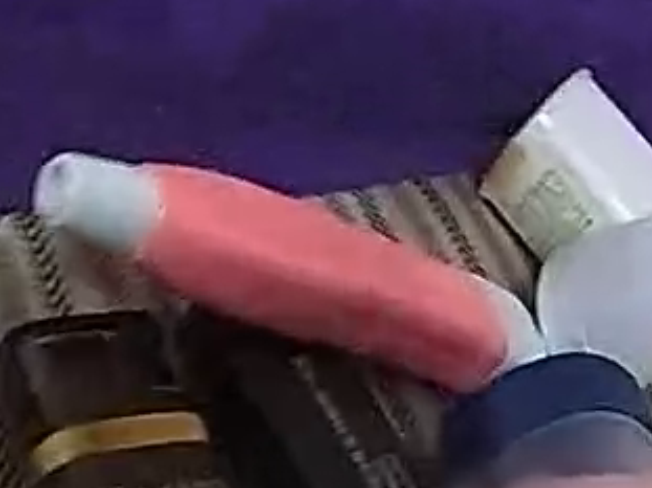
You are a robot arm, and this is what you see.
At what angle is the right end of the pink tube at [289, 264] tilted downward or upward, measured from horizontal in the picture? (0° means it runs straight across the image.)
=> 19 degrees down.
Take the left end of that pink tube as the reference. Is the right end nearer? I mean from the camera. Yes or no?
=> No.
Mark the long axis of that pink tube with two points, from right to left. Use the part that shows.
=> [533, 355] and [38, 183]
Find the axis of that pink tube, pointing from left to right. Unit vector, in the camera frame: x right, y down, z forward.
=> x=0.73, y=0.24, z=0.64
